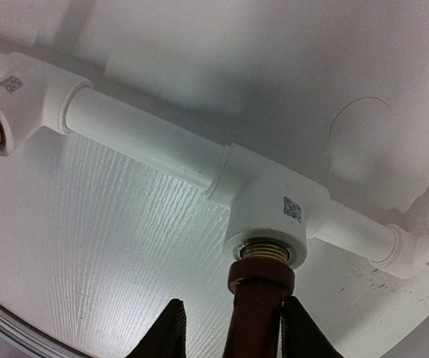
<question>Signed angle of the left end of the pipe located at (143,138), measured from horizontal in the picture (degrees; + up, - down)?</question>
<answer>25</answer>
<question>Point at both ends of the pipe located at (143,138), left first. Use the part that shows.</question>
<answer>(69,104) and (216,171)</answer>
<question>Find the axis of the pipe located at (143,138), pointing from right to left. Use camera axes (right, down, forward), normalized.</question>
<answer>(-0.91, -0.42, -0.08)</answer>
